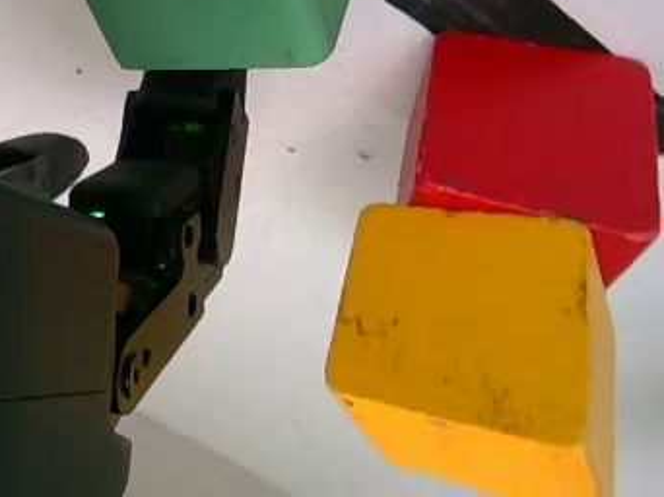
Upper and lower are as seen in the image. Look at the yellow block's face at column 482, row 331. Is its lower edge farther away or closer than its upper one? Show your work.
Normal (right, down, forward): [-0.26, -0.45, -0.85]
Result: Closer
